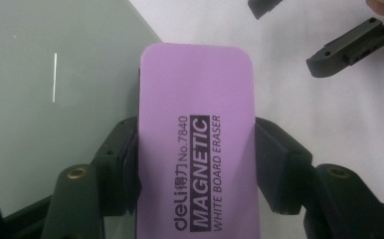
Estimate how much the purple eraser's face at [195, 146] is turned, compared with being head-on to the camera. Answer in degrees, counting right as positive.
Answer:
13
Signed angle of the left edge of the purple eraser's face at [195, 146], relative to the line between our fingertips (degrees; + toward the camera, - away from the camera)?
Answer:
7
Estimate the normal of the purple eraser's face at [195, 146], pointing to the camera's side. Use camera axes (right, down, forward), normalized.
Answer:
x=0.20, y=-0.14, z=-0.97
